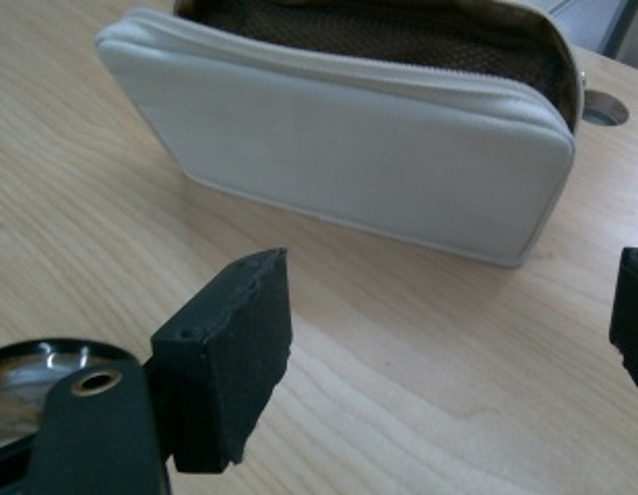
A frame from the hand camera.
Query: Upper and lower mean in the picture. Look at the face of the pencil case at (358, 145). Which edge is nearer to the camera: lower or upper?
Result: upper
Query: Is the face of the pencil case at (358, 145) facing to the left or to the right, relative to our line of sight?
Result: left
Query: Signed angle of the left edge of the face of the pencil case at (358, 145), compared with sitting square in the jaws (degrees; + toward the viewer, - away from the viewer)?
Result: -16
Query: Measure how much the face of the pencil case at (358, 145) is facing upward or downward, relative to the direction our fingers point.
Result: down by 41°
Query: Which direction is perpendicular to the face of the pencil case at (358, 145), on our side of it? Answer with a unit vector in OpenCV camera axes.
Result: (-0.37, 0.82, -0.44)
